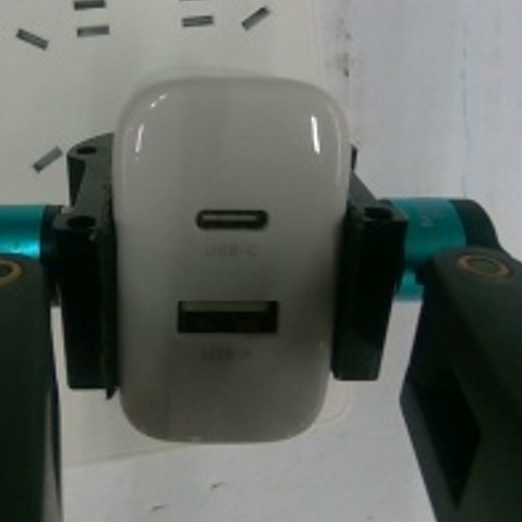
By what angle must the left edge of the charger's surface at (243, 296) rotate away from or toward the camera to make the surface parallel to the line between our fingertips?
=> turn it away from the camera by 2°
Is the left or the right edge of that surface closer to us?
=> the left edge
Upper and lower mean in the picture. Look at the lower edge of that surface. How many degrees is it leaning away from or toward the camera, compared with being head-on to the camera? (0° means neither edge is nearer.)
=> away from the camera by 21°
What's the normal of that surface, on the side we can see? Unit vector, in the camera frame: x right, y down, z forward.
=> x=0.20, y=0.30, z=-0.93
